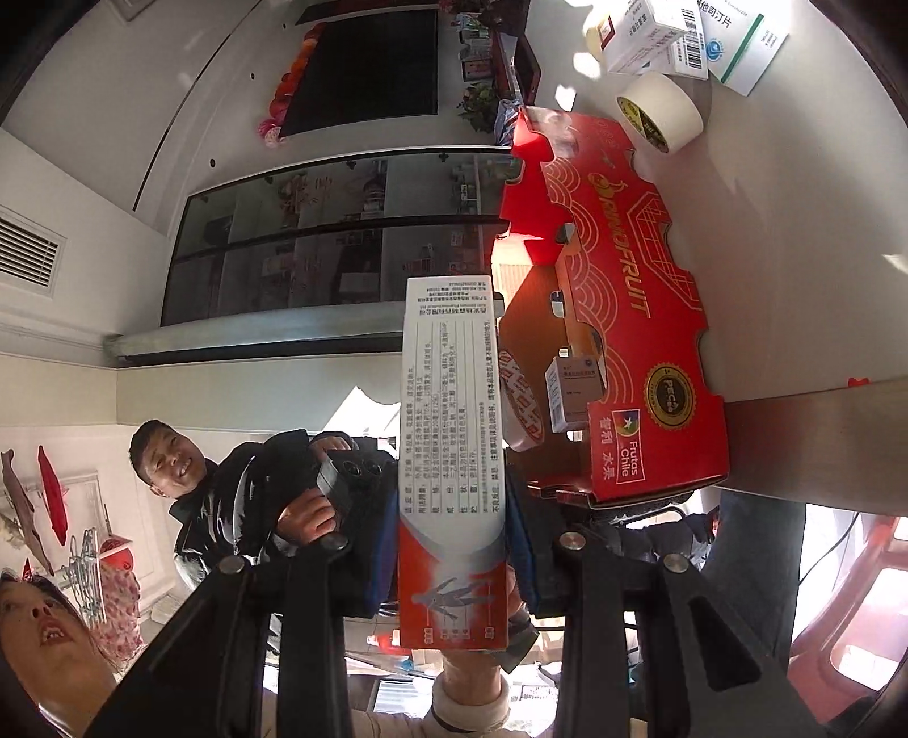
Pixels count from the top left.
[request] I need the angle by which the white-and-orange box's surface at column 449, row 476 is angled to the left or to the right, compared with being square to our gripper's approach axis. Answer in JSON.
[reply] {"direction": "left", "degrees": 3}
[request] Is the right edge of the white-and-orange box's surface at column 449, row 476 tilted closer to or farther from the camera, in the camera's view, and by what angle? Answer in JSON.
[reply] {"direction": "closer", "degrees": 3}
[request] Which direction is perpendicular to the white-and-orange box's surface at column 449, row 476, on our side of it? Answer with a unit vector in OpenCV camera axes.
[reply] x=-0.04, y=-0.41, z=-0.91
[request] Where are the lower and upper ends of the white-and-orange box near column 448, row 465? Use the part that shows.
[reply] column 449, row 651 and column 448, row 276
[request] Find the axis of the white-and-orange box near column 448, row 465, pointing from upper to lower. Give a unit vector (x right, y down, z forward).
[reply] x=0.01, y=0.91, z=-0.41
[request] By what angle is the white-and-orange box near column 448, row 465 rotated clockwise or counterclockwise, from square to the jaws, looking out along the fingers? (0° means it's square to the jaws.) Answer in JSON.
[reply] {"direction": "CCW", "degrees": 1}
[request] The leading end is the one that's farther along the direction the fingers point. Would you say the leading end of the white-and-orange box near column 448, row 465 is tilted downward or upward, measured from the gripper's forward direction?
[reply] Up.
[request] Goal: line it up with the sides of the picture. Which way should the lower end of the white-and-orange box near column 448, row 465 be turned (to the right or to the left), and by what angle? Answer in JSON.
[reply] {"turn": "none", "degrees": 0}
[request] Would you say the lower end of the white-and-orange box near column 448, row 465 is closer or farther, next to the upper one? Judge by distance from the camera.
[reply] Closer.
